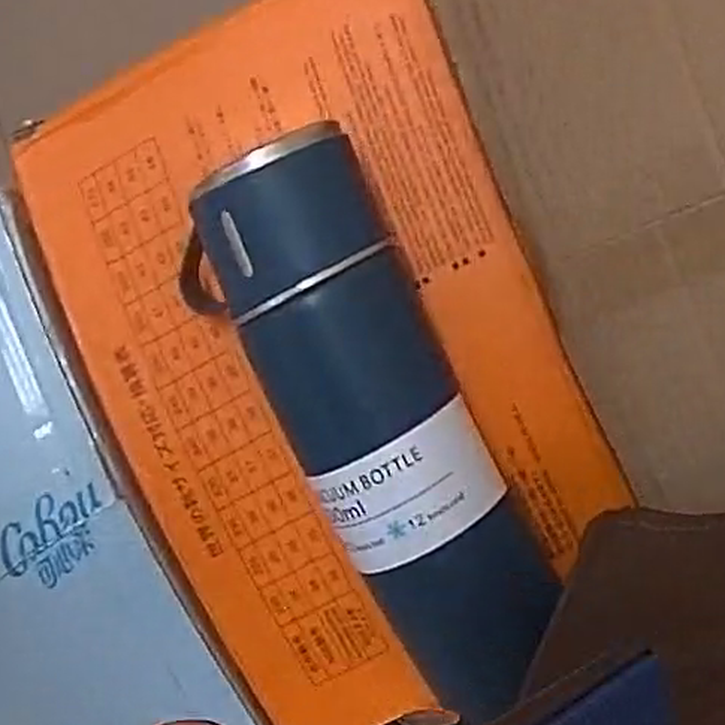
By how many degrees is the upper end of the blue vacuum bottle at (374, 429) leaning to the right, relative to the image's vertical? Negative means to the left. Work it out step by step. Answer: Ends: upper (240, 156); lower (535, 688)
Result: -29
